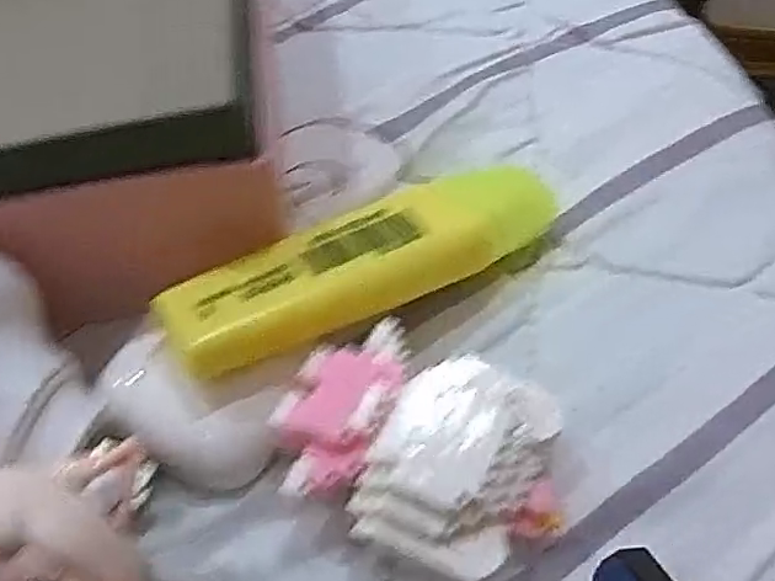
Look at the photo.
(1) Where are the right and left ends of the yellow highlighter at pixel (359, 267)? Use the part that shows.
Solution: (548, 185) and (170, 351)
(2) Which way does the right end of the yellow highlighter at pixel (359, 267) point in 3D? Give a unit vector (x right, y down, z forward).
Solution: (0.81, -0.37, 0.45)
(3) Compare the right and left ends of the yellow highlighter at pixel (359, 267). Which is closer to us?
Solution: Left.
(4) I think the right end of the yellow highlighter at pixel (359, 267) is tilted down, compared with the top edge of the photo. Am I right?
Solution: No.
